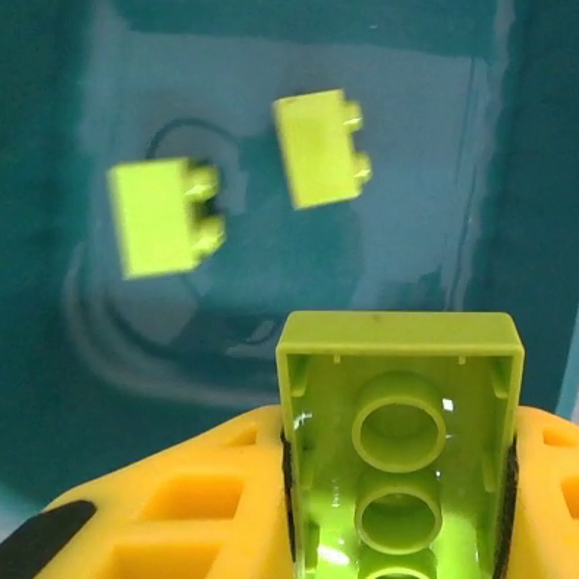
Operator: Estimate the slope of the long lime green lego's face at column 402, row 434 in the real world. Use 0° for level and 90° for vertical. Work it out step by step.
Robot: Normal (right, down, forward): x=-0.17, y=0.32, z=-0.93
Up: x=0.01, y=0.21, z=-0.98
Result: 12°.
